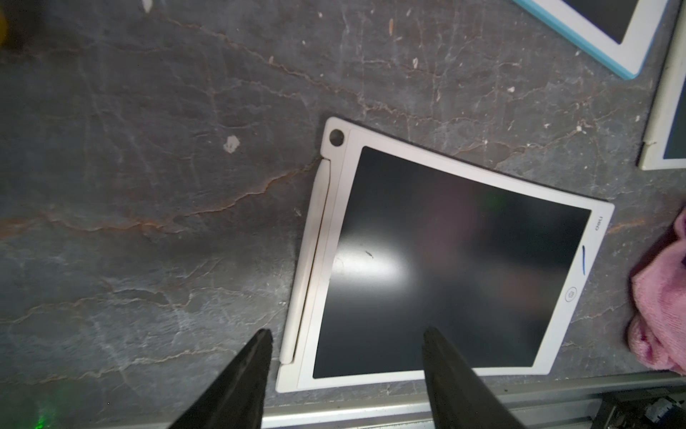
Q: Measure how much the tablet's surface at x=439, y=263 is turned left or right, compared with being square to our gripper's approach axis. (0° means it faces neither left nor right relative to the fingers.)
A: 15 degrees right
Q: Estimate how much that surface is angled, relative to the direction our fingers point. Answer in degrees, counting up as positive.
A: 13
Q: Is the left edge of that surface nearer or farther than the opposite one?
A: nearer
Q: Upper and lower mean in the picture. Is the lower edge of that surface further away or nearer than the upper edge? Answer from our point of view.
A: further away
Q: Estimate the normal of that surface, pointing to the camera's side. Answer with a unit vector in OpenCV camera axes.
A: (0.25, 0.24, -0.94)
